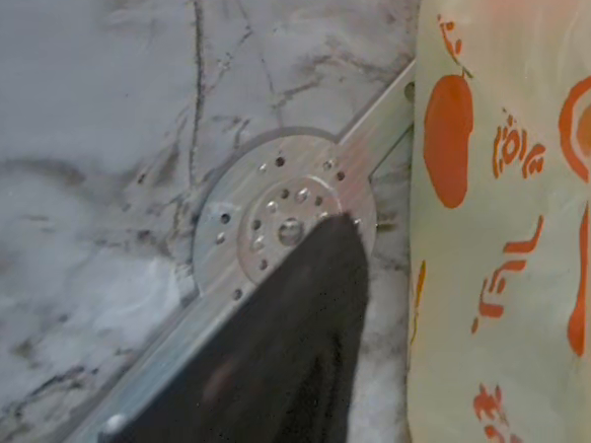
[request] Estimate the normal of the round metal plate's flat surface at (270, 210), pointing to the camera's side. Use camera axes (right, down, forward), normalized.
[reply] x=0.26, y=-0.03, z=-0.96
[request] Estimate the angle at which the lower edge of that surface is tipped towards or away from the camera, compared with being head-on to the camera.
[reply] 2° towards
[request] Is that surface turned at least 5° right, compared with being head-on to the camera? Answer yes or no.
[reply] yes
